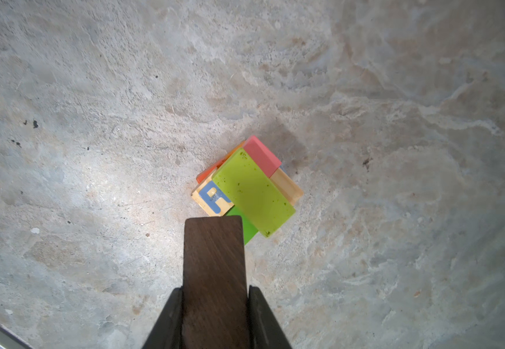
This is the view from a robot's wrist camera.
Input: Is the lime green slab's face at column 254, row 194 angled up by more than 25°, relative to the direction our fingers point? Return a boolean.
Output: False
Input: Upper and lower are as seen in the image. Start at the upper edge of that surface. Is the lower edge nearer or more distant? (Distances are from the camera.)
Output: More distant.
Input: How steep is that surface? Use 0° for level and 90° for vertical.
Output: 5°.
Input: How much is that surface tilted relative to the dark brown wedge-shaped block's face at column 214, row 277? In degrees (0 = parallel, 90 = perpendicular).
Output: 45°.
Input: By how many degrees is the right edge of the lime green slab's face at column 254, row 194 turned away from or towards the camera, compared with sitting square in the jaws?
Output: Towards by 3°.
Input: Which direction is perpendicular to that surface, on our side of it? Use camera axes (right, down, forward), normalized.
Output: (0.14, 0.13, -0.98)
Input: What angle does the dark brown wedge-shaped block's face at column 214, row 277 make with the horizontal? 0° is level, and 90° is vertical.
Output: 49°.
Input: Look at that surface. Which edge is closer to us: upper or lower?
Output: Lower.
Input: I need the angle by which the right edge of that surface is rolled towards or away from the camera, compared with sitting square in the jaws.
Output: Away by 1°.
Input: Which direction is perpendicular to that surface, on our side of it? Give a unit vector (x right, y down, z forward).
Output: (0.16, -0.61, -0.78)
